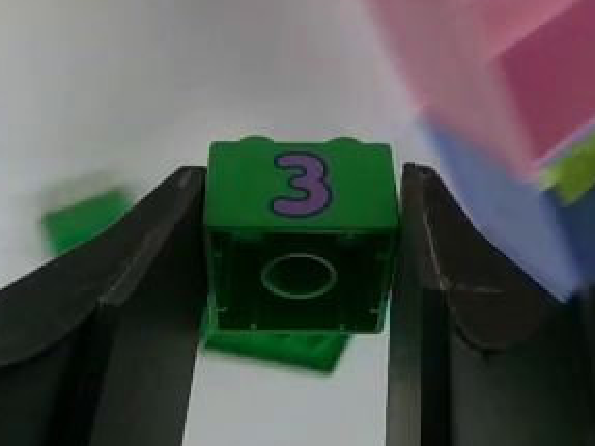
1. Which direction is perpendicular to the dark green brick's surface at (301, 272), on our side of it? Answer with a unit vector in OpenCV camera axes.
[0.02, 0.72, -0.69]
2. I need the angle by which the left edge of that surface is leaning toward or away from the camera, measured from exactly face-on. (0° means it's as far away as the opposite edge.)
Toward by 2°
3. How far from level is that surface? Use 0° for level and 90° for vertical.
28°
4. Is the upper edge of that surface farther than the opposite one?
No
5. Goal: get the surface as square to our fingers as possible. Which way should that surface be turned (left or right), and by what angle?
Turn it left by 2°
